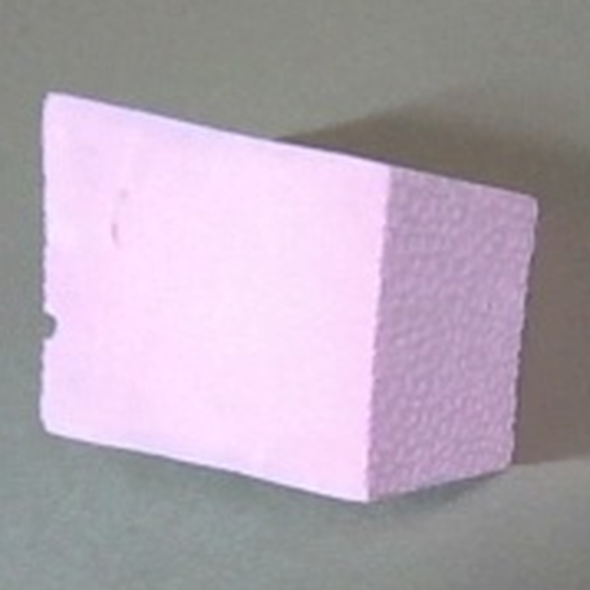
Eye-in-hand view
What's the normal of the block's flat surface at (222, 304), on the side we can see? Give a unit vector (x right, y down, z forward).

(-0.54, 0.00, -0.84)

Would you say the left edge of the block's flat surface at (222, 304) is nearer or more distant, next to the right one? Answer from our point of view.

More distant

